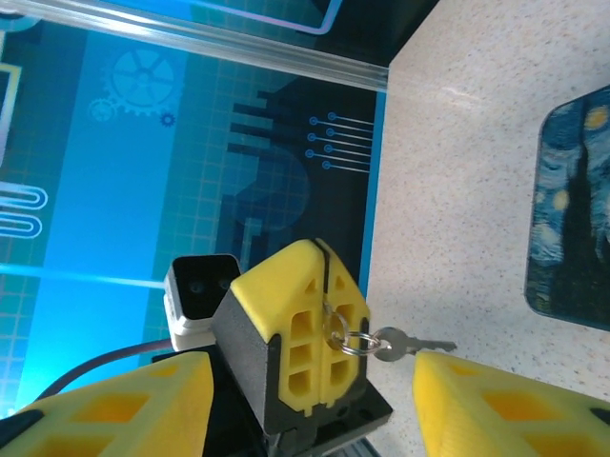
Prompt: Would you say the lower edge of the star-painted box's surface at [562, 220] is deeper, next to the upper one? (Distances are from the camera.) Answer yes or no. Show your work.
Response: Normal (right, down, forward): x=-0.98, y=-0.13, z=-0.17
Result: no

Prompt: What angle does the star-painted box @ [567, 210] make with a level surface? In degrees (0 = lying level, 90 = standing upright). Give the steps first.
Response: Ends: upper [571, 91]; lower [562, 324]
Axis, lower to upper (right, down, forward): x=0.11, y=-0.99, z=0.11
Up: x=-0.97, y=-0.14, z=-0.18
Result: 1 degree

